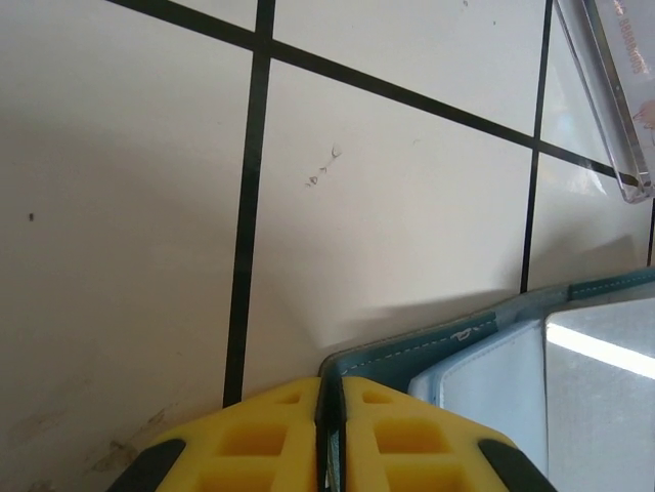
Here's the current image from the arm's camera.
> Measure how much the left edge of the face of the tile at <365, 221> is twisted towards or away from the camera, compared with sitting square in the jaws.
32 degrees towards
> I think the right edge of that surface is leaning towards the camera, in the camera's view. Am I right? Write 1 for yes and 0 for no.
0
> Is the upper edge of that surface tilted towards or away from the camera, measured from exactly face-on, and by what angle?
0 degrees
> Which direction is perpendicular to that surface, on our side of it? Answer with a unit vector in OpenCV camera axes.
(0.53, 0.04, -0.85)
